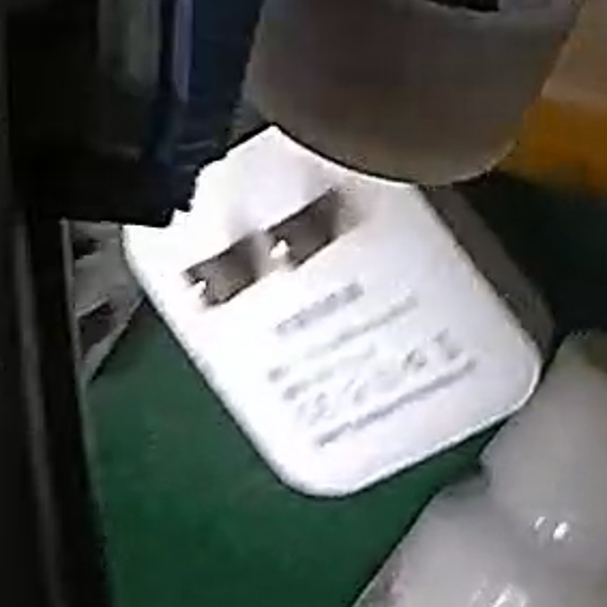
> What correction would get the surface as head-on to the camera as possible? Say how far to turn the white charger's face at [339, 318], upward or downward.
turn it 19 degrees upward
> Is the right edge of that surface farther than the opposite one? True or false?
false
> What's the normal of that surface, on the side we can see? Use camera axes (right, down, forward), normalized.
x=-0.29, y=0.29, z=-0.91
